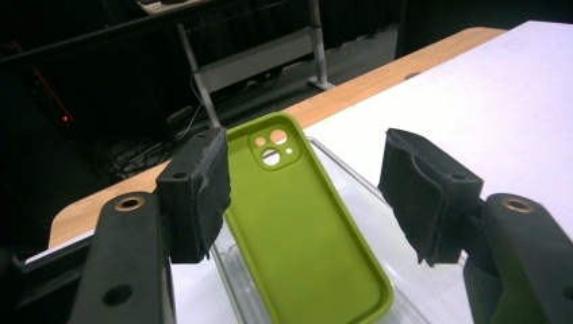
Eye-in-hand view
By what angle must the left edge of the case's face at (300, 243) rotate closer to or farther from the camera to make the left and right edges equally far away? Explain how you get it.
Normal (right, down, forward): [0.09, -0.38, -0.92]
Result: turn it 8° farther from the camera
